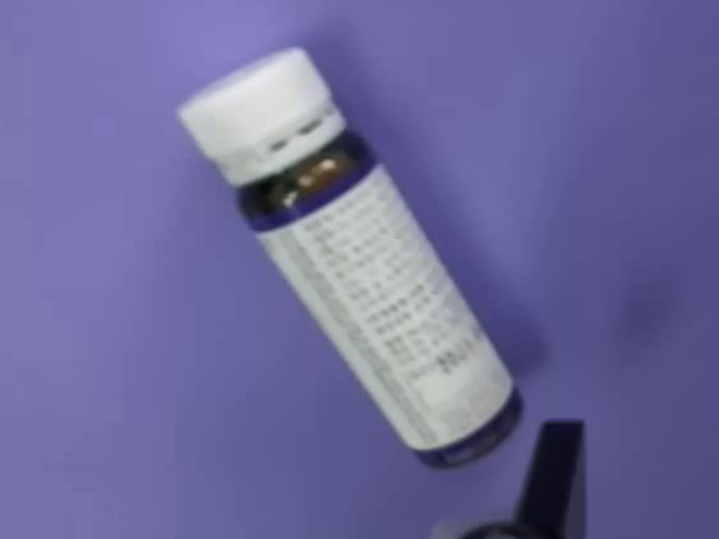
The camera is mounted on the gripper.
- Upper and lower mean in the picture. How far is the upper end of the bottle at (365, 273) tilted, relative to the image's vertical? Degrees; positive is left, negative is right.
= 33
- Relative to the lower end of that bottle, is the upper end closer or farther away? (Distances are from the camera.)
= closer
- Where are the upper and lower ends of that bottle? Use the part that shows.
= (232, 73) and (483, 453)
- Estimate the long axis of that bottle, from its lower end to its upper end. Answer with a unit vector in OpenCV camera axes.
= [-0.50, -0.81, -0.30]
